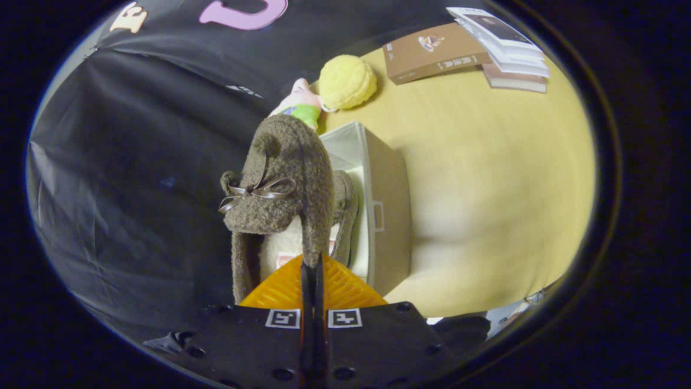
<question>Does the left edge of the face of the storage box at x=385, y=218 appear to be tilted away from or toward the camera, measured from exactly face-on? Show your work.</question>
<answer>Normal (right, down, forward): (0.83, -0.15, -0.54)
Result: toward the camera</answer>
